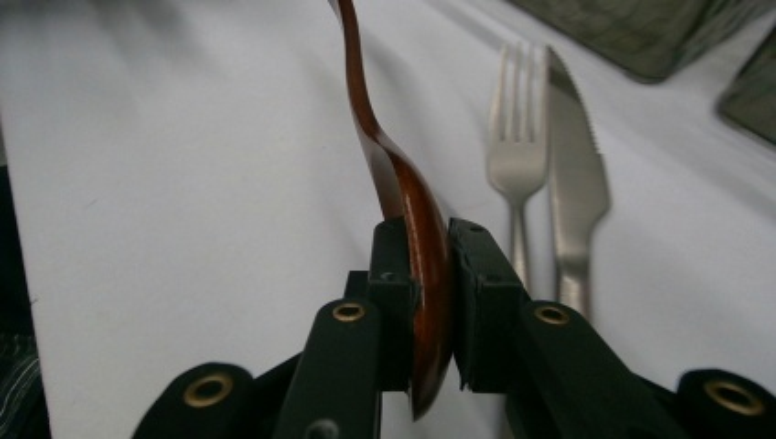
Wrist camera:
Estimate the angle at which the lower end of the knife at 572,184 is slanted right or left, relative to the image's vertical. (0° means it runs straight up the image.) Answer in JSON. {"direction": "right", "degrees": 4}
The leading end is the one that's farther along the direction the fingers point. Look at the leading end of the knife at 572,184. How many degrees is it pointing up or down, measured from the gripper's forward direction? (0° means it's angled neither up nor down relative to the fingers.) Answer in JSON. {"direction": "up", "degrees": 42}
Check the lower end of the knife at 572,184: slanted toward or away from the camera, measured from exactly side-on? Toward.
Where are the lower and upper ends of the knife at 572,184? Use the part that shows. 580,316 and 563,47
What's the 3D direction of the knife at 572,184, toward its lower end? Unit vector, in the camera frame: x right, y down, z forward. (-0.18, 0.85, -0.49)
